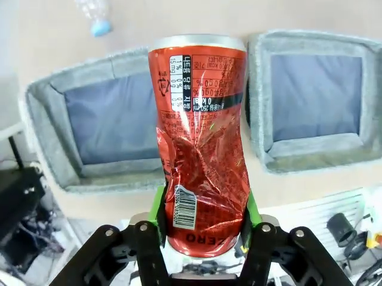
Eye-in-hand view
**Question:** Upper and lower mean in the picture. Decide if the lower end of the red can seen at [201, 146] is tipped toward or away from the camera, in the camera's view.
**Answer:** Away from the camera

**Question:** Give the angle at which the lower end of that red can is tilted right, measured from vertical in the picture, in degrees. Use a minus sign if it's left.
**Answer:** 3

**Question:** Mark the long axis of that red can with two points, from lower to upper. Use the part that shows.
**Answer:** [206, 257] and [194, 34]

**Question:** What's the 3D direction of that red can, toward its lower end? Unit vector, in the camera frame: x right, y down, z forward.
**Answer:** x=0.07, y=0.95, z=0.31

